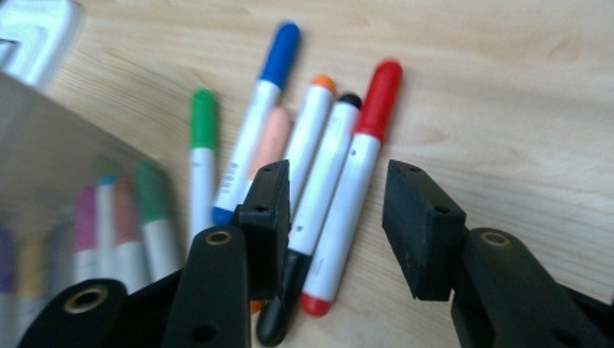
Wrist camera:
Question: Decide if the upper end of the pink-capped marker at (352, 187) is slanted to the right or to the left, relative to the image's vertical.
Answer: Right

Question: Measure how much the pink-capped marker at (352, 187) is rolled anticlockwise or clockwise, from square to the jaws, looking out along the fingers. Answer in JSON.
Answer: {"direction": "clockwise", "degrees": 20}

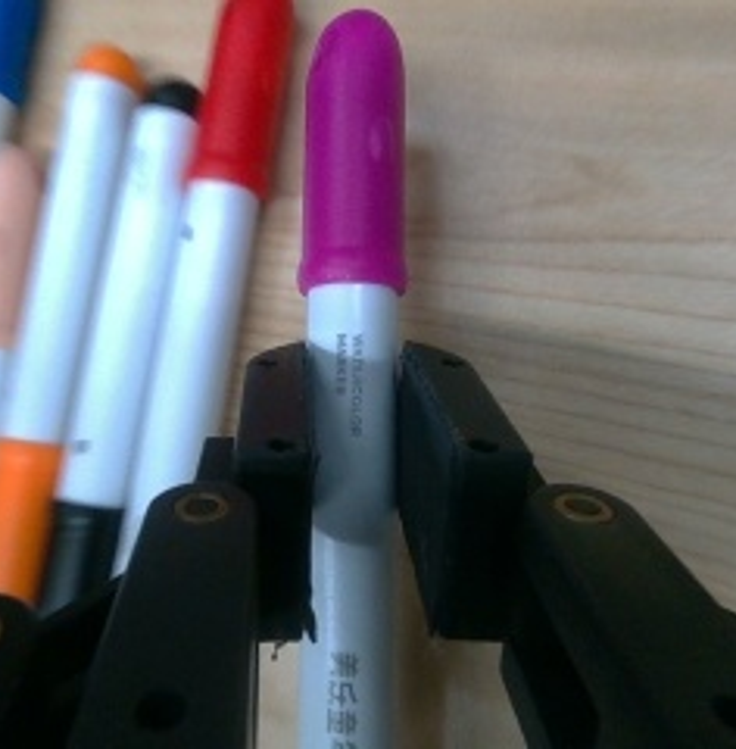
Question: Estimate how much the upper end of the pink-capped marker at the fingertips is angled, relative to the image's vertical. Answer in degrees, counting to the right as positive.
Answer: 0

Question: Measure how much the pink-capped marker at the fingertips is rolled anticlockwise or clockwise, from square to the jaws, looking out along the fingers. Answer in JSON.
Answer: {"direction": "clockwise", "degrees": 1}

